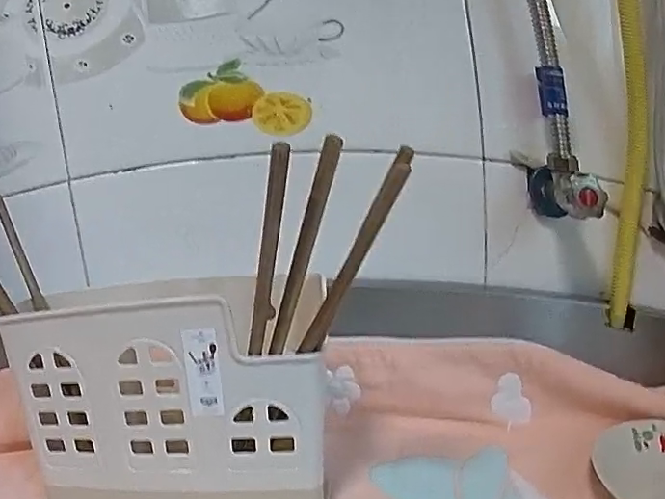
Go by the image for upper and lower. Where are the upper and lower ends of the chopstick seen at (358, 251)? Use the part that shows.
(411, 148) and (304, 356)
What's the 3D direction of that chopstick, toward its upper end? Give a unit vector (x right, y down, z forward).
x=0.37, y=-0.80, z=-0.48
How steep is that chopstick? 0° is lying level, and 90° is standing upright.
57°
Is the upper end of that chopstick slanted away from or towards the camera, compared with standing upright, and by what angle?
23° towards
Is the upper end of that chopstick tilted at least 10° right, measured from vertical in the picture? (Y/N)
Y
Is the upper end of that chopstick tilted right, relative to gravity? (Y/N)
Y
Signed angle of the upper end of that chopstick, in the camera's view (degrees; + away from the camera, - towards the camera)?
-29
